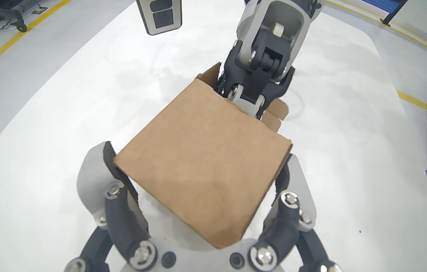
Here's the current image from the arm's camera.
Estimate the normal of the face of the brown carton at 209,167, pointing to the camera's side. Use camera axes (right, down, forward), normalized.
(0.17, -0.37, -0.91)
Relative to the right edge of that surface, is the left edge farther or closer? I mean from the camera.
closer
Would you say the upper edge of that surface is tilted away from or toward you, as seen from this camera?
away from me
